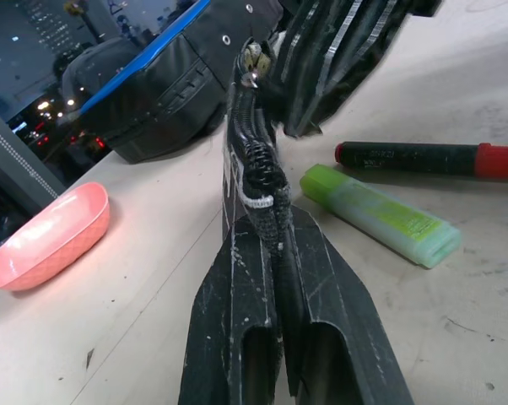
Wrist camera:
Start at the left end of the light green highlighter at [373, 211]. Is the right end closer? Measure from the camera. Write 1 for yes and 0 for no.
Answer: 1
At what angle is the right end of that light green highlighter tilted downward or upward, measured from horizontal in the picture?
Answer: 30° down
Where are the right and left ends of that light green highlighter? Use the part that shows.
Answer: [451, 256] and [305, 172]
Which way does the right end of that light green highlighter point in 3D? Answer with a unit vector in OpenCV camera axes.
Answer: [0.40, 0.37, -0.84]
